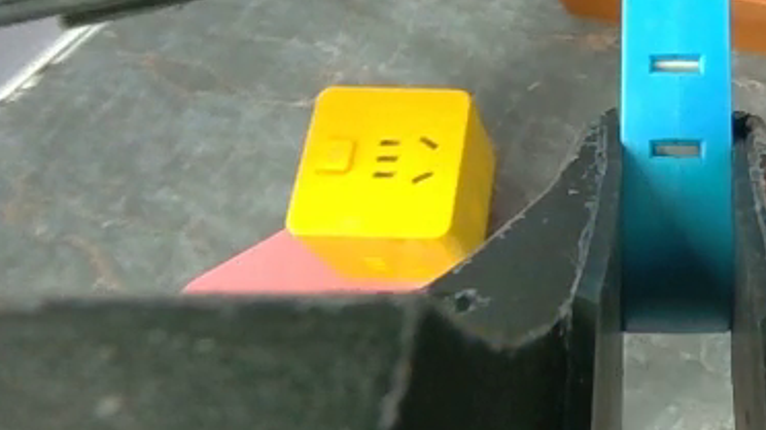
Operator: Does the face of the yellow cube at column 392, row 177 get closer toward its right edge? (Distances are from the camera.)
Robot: yes
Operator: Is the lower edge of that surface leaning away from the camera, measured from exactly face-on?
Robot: no
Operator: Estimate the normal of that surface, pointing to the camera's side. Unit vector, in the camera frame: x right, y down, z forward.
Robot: x=-0.26, y=-0.34, z=-0.90
